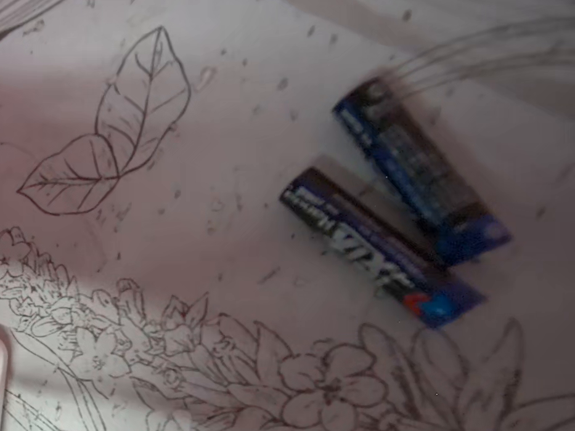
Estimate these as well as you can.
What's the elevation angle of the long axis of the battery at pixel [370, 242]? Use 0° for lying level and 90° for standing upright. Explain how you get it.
Ends: right [458, 317]; left [295, 178]
Axis, left to right (right, down, forward): [0.68, 0.71, -0.17]
Up: [-0.07, -0.18, -0.98]
Result: 0 degrees

